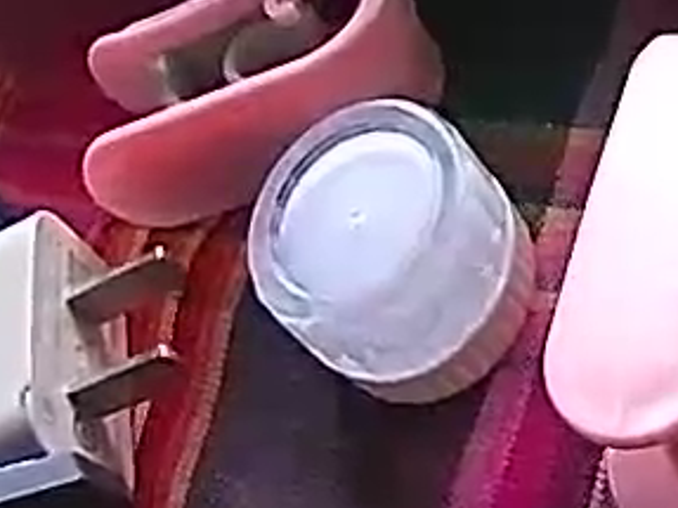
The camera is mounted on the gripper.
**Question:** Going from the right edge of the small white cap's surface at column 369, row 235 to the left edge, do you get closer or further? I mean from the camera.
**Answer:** further

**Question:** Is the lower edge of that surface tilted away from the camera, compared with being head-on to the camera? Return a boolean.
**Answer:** false

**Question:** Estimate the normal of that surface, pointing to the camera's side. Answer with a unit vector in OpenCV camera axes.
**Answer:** (-0.55, -0.41, -0.73)

